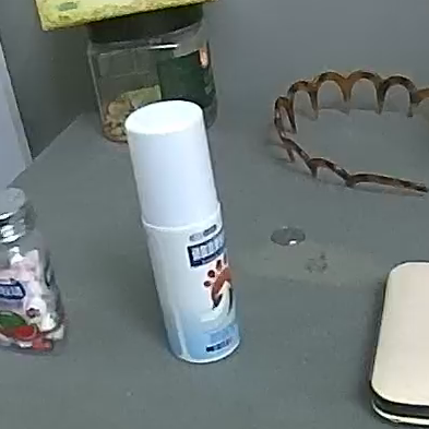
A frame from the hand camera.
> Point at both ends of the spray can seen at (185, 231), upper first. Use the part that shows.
(159, 101) and (211, 361)
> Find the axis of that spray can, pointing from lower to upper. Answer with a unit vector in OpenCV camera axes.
x=-0.15, y=-0.88, z=-0.45
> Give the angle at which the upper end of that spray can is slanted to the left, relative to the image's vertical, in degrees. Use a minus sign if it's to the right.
11
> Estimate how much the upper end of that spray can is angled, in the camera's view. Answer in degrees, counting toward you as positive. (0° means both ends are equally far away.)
28
